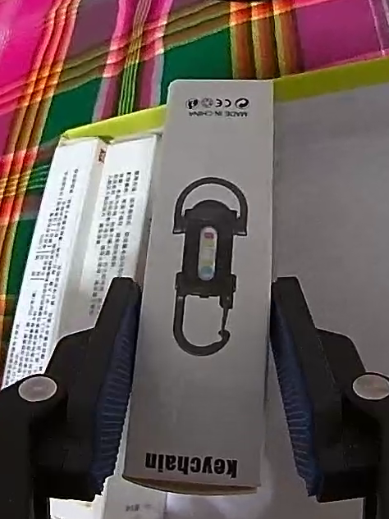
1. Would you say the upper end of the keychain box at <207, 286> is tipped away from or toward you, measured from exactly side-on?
Away
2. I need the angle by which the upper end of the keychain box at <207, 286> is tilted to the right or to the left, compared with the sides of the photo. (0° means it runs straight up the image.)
6 deg right
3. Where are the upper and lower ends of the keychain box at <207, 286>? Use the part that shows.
<226, 78> and <186, 492>
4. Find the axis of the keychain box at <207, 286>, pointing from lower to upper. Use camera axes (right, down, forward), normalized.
(0.10, -0.93, 0.36)
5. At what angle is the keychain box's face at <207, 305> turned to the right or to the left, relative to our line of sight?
5 deg left
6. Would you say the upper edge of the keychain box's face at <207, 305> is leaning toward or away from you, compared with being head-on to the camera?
Away
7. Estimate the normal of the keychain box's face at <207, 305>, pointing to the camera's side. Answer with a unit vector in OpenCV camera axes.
(-0.11, -0.37, -0.92)
